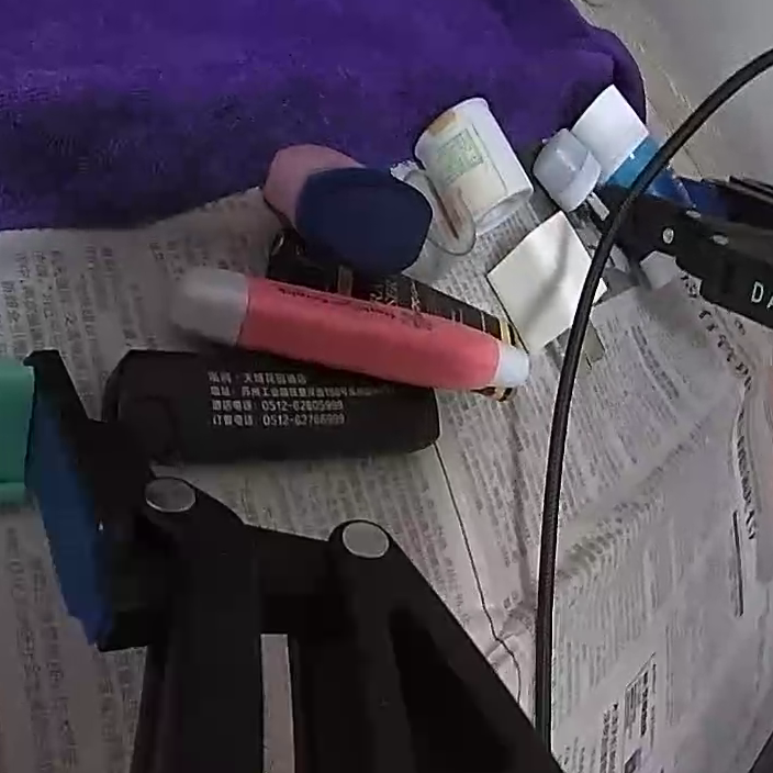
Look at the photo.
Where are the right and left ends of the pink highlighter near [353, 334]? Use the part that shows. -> [528, 372] and [174, 293]
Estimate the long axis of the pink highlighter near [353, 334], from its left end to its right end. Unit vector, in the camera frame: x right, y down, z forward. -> (0.89, 0.20, 0.41)
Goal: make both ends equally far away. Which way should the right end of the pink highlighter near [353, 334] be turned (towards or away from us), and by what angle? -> Turn it 22° towards us.
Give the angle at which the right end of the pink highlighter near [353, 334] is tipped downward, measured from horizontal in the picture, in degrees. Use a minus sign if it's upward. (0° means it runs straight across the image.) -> 12
